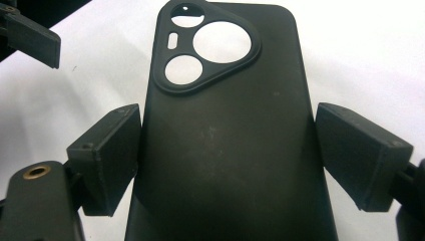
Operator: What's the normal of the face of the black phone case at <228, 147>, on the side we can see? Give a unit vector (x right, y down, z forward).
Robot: [0.02, -0.37, -0.93]
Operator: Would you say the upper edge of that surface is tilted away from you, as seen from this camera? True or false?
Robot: True
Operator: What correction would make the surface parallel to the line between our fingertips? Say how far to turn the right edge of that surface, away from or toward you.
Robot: Turn it toward me by 1°
